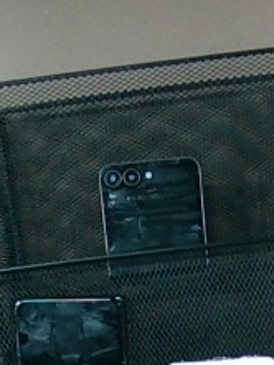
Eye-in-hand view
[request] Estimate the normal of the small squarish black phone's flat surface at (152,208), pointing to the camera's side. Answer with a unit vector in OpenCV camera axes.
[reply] (-0.16, -0.15, -0.98)
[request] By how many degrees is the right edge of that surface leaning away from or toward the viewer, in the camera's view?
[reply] 8 degrees toward
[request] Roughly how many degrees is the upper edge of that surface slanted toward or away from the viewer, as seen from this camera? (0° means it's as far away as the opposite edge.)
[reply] 7 degrees away
